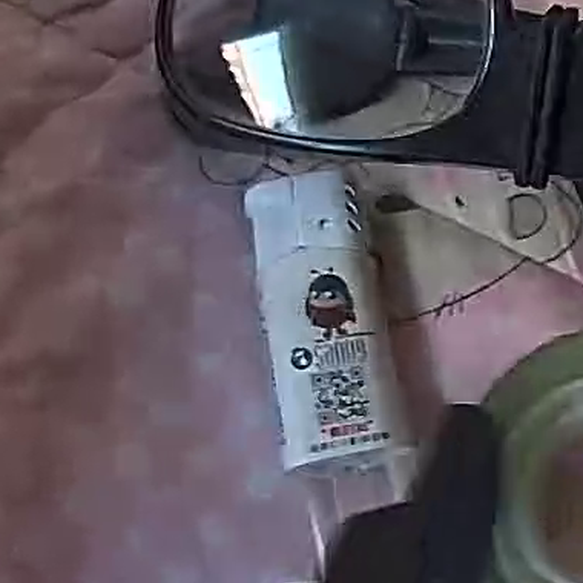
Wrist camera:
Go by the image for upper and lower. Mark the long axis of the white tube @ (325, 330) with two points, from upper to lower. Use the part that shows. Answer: (304, 174) and (353, 485)
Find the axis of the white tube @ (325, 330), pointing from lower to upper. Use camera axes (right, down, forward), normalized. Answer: (-0.11, -0.90, 0.42)
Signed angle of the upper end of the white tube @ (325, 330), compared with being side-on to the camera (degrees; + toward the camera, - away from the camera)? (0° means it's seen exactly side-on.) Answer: -23
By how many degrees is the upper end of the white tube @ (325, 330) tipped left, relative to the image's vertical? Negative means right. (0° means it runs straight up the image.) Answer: 9
